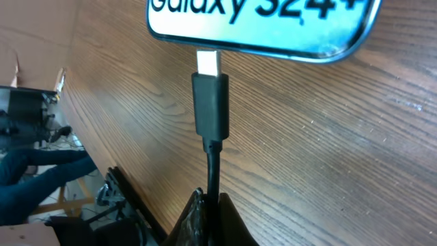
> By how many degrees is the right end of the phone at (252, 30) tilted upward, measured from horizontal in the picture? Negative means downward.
-3
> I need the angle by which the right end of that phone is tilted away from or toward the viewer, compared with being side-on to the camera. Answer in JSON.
{"direction": "toward", "degrees": 34}
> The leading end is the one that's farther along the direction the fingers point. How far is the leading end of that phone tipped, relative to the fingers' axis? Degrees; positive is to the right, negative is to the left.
-55
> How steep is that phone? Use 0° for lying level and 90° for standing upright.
5°.
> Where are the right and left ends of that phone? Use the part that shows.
(371, 36) and (146, 25)
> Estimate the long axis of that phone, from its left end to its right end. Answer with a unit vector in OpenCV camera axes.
[0.81, 0.26, -0.52]
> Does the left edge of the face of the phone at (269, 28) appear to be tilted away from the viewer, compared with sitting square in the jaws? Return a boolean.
True
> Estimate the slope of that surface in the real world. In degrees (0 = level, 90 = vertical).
11°.
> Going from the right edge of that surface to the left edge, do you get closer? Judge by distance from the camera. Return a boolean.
False
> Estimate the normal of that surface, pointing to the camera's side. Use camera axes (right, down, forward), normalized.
[-0.57, 0.17, -0.80]
